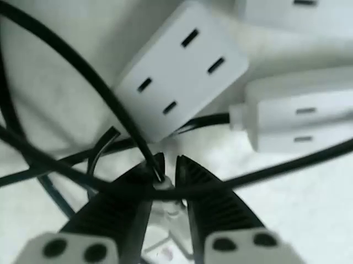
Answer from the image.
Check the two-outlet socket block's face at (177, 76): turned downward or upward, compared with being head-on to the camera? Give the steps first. Normal (right, down, forward): x=-0.09, y=0.43, z=-0.90
Result: down
